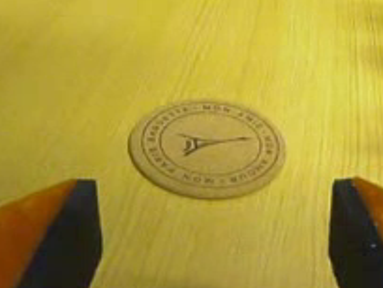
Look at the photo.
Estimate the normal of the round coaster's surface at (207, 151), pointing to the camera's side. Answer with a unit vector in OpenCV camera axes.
x=0.05, y=-0.70, z=-0.71
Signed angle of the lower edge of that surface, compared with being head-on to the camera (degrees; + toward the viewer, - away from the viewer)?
44
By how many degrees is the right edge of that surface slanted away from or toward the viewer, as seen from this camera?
Away by 5°
